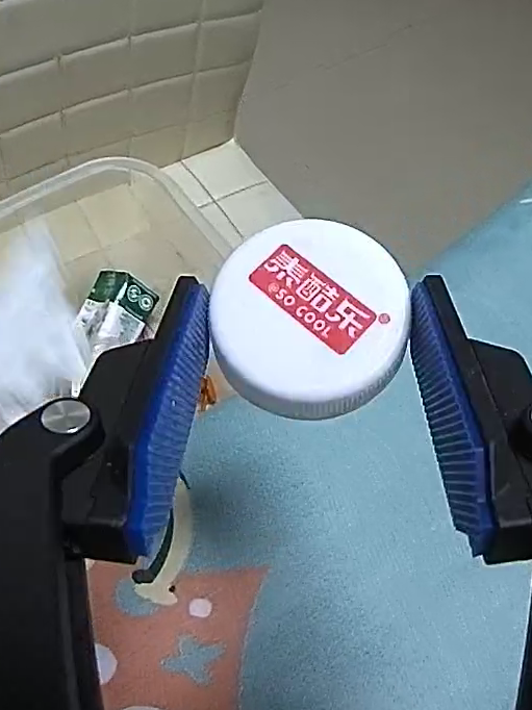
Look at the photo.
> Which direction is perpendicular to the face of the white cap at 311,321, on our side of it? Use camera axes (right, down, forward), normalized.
[-0.05, -0.32, -0.95]
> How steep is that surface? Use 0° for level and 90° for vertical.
13°
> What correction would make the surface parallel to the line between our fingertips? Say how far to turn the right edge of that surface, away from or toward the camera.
0°
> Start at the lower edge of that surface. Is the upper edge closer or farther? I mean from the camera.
farther
